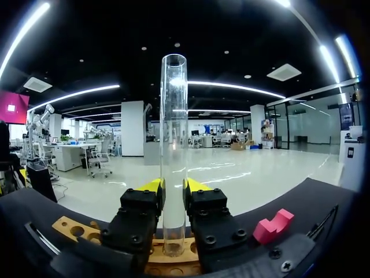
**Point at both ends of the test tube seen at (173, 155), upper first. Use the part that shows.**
(173, 54) and (174, 255)

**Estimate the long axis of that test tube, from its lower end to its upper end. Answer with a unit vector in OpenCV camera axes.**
[-0.01, -1.00, 0.03]

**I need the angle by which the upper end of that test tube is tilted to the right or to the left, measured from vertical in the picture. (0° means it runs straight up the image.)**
0°

